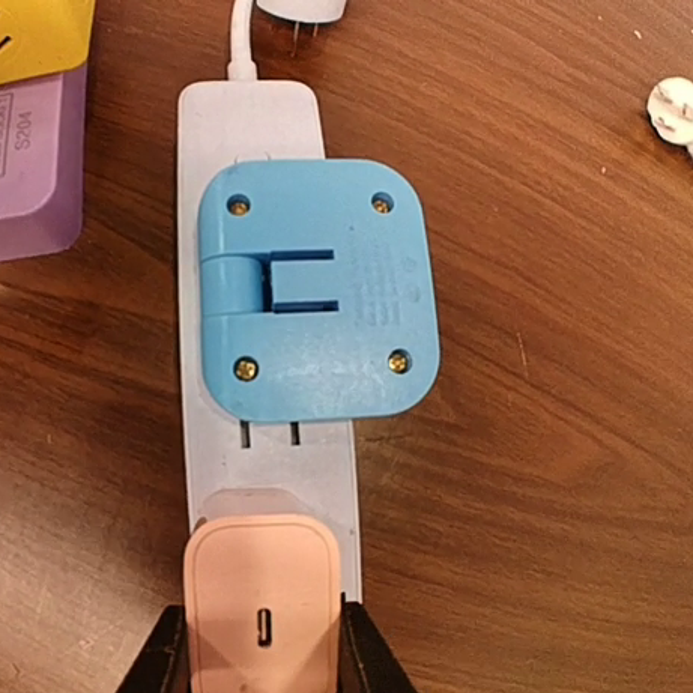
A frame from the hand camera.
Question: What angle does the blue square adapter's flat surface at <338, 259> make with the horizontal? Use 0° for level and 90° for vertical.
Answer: 3 deg

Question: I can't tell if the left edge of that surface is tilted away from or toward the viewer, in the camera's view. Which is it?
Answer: toward the viewer

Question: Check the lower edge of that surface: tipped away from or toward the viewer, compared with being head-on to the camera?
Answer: toward the viewer

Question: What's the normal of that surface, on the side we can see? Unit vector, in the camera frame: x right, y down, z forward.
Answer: [0.18, -0.16, -0.97]

